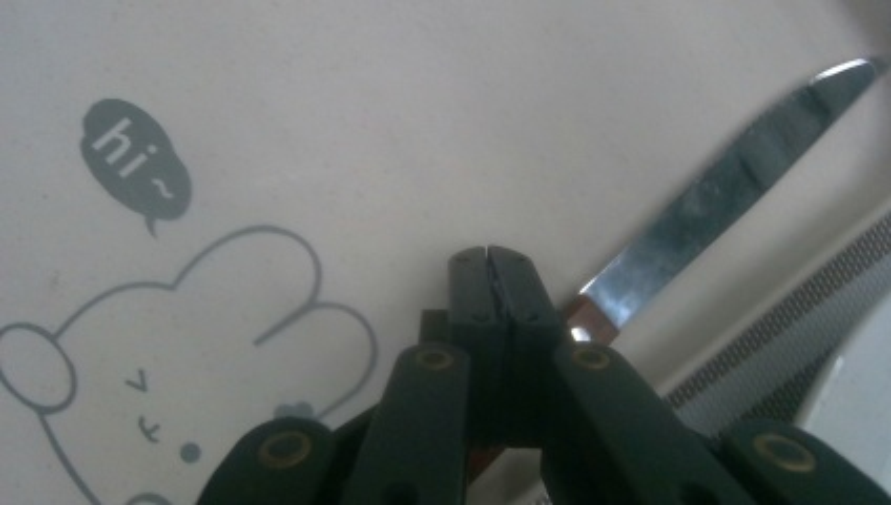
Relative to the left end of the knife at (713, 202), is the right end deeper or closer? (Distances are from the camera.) deeper
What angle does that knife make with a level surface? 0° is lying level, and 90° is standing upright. 1°
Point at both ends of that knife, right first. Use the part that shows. (868, 58) and (599, 309)
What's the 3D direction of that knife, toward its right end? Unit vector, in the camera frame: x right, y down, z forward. (0.75, -0.66, 0.08)
